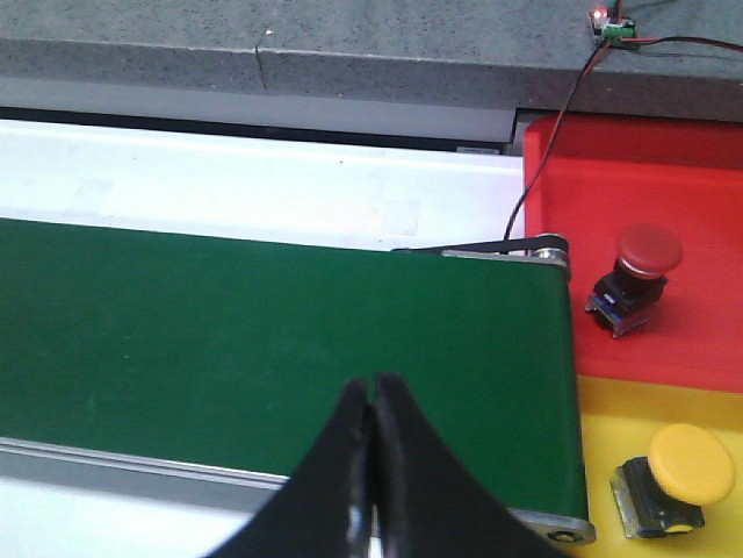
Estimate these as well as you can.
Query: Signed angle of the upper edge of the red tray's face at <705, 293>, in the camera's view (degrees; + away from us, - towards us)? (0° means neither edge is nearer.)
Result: 40
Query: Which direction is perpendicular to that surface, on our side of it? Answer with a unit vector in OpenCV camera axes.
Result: x=-0.06, y=-0.62, z=-0.79
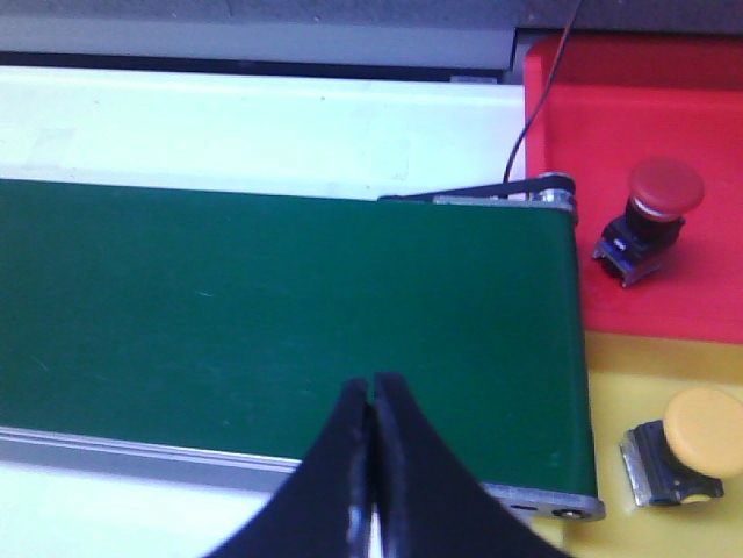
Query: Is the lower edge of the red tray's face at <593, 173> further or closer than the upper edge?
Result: Closer.
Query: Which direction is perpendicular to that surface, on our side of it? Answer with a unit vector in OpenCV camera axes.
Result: x=-0.07, y=-0.53, z=-0.85
